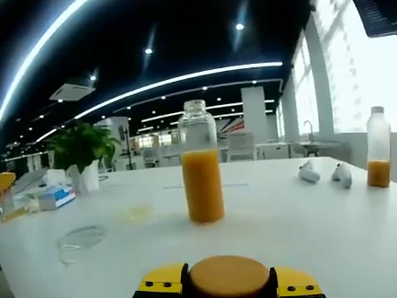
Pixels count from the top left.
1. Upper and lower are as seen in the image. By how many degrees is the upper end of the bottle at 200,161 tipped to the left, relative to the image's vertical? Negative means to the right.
6
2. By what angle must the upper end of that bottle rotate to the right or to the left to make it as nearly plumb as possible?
0°
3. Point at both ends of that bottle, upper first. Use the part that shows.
194,100 and 208,222
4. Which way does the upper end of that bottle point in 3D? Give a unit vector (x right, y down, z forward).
[-0.11, -0.99, 0.01]
